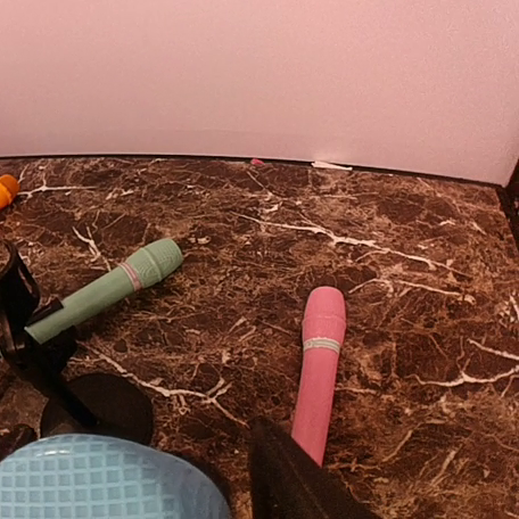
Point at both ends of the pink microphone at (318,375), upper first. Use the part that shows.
(327,287) and (303,463)
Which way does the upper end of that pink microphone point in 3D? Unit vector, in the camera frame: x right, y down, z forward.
x=0.13, y=-0.85, z=0.52
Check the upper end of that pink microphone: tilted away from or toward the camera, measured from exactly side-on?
away
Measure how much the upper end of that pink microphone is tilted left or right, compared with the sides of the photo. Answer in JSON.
{"direction": "right", "degrees": 8}
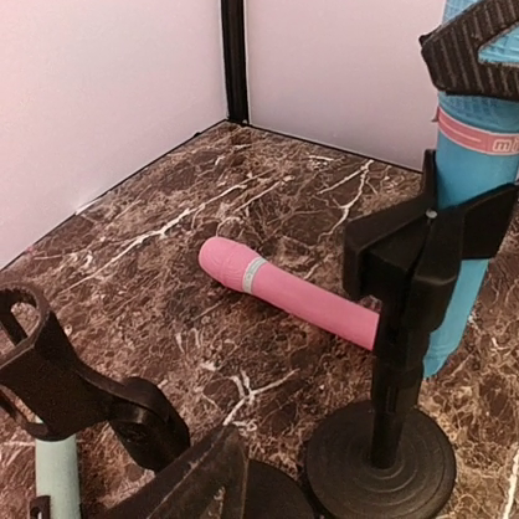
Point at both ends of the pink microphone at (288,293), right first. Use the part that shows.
(378,334) and (201,248)
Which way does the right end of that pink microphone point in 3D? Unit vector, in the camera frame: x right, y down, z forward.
x=0.82, y=0.39, z=-0.41
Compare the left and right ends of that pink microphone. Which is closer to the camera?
the right end
